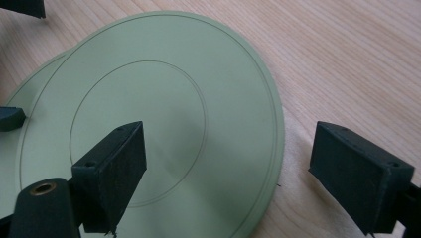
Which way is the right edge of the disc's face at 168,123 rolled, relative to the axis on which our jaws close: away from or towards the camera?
Towards.
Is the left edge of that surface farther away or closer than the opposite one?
Farther away.
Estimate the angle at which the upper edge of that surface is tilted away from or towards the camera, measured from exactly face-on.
Away by 16°.
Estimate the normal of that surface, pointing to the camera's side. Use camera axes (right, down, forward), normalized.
x=-0.16, y=-0.27, z=-0.95
